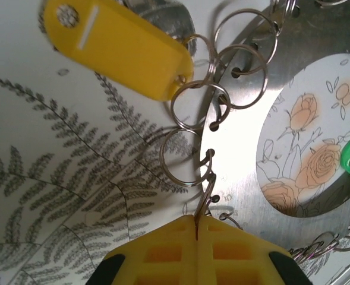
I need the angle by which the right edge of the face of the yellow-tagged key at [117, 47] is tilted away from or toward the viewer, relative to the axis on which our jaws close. 14° away from the viewer
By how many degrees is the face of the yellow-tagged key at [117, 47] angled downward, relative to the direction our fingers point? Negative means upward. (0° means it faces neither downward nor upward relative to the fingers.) -6
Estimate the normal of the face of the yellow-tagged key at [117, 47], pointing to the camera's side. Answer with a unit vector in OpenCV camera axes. x=0.17, y=0.33, z=-0.93
